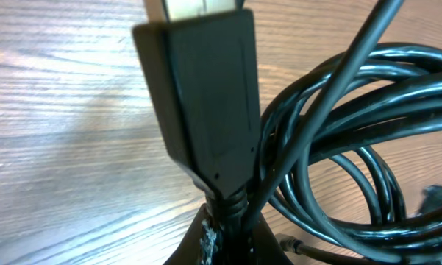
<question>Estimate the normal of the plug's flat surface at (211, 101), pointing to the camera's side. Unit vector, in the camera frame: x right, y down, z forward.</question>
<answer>[0.63, 0.25, -0.74]</answer>
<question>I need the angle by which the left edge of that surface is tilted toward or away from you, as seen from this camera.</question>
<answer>Toward by 37°</answer>
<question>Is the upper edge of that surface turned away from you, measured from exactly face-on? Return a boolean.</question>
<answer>False</answer>
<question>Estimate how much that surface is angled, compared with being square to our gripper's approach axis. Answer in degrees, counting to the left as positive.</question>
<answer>-43</answer>
